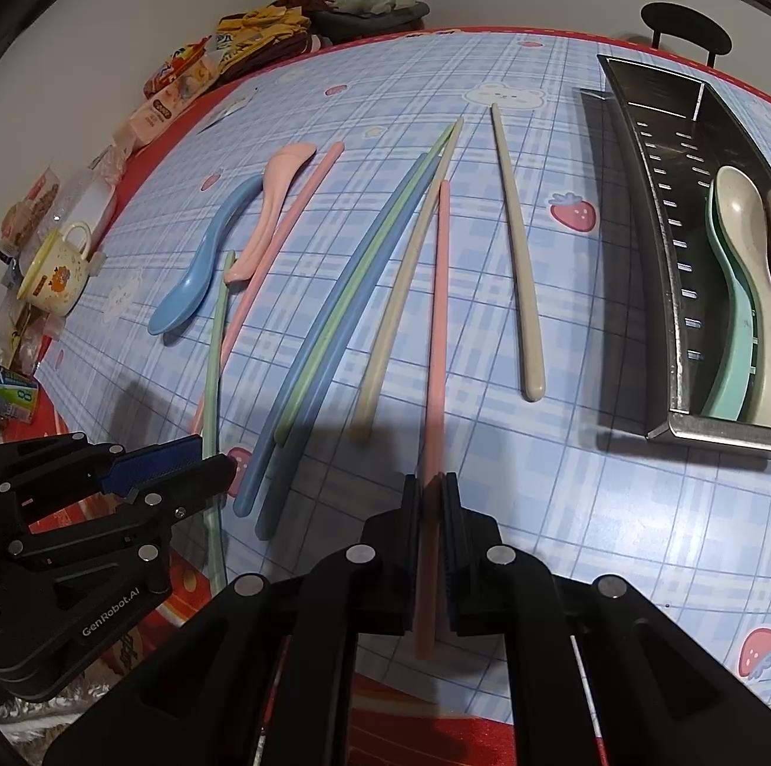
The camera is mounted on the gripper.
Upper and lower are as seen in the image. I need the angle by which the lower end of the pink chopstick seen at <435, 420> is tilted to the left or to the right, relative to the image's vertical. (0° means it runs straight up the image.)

To the left by 2°

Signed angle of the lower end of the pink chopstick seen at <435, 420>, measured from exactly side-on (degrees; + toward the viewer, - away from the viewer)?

24

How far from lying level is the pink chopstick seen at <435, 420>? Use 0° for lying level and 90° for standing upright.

1°

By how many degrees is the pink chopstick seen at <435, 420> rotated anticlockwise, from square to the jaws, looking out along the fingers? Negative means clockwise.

-3

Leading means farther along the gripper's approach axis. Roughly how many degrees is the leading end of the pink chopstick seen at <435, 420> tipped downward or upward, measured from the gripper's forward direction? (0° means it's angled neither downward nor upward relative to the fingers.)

Upward by 56°

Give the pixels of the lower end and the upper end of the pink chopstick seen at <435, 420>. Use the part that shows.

<424, 658> and <444, 180>

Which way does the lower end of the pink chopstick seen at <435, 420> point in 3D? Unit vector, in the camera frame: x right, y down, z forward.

(-0.09, 0.94, -0.34)

